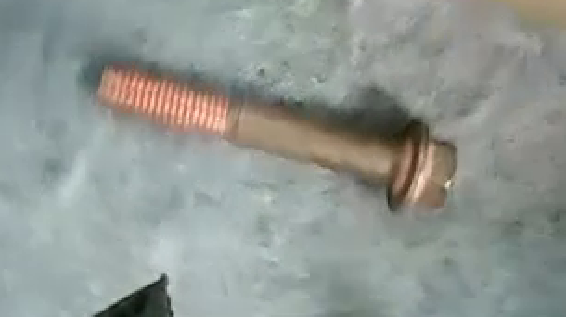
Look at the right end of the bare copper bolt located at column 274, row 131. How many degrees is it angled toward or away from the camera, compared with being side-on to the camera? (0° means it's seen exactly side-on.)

9° away from the camera

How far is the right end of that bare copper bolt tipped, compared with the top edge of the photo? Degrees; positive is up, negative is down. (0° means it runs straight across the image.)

-15

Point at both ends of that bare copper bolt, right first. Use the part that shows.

column 453, row 180 and column 100, row 84

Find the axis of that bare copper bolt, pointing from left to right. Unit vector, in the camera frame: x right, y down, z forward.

(0.95, 0.26, 0.16)

